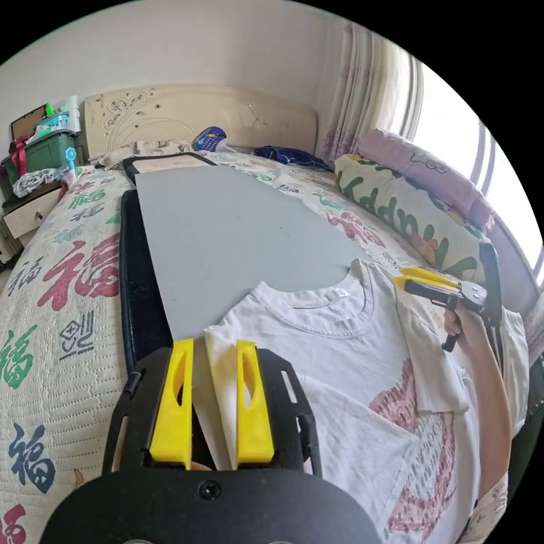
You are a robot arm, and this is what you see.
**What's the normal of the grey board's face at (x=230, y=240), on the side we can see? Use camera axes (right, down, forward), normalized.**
x=0.25, y=-0.77, z=-0.59

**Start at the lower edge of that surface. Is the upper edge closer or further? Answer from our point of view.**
Further

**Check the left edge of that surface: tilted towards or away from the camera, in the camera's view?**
Towards the camera

